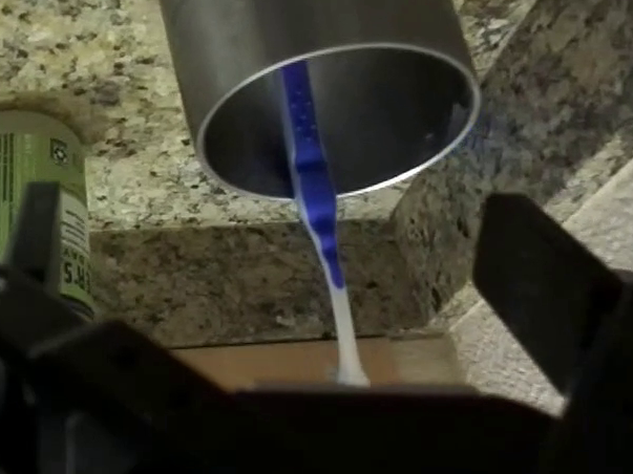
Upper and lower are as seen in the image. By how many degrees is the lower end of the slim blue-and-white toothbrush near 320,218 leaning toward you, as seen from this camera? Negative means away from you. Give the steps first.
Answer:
Ends: lower 357,384; upper 286,64
Axis, upper to lower (right, down, forward): [0.19, 0.98, -0.03]
Result: 3
